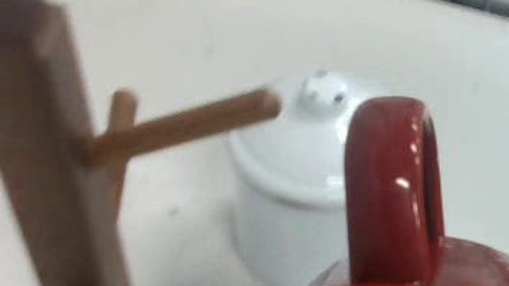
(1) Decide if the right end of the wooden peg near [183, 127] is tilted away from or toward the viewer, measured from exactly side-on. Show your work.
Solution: Ends: right [279, 99]; left [82, 156]
Axis, left to right (right, down, forward): x=0.82, y=-0.25, z=-0.52
Result: toward
